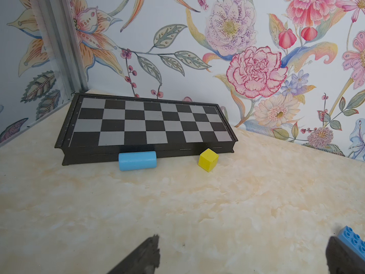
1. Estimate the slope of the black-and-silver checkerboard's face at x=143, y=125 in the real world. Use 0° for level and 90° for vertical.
1°.
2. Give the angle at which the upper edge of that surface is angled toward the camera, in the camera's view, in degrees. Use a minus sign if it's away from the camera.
-54
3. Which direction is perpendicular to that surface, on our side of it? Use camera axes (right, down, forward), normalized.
[0.10, -0.77, -0.63]
